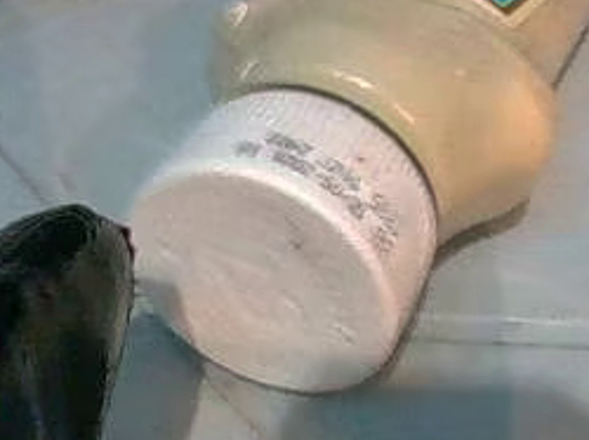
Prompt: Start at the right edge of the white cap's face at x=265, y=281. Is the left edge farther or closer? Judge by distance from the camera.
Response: farther

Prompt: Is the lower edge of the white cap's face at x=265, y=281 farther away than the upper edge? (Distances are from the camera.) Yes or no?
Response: yes

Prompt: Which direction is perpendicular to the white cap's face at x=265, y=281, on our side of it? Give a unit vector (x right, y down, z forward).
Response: (-0.36, 0.50, -0.79)

